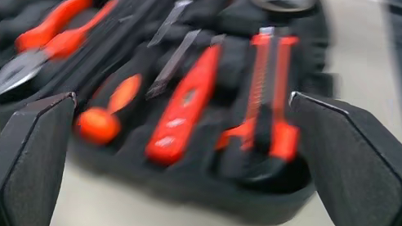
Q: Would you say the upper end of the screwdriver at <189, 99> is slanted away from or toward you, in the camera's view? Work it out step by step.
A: Ends: upper <222, 34>; lower <156, 163>
Axis, lower to upper (right, down, forward): [0.29, -0.64, 0.71]
Result: Away
